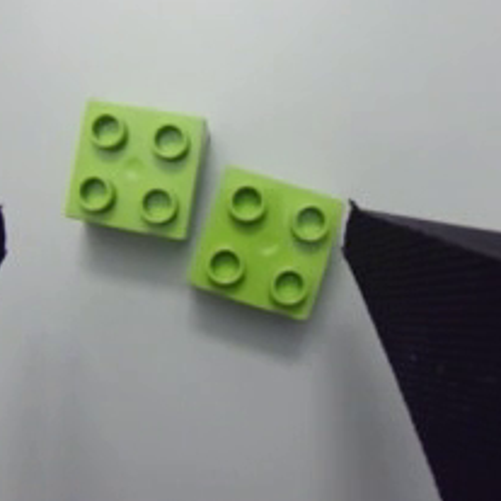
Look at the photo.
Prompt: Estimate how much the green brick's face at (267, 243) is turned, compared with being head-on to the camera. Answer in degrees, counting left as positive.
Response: -5

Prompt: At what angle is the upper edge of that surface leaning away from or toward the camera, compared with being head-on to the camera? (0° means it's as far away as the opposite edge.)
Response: Toward by 2°.

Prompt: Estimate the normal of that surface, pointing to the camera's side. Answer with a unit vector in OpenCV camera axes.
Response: x=0.06, y=0.04, z=-1.00

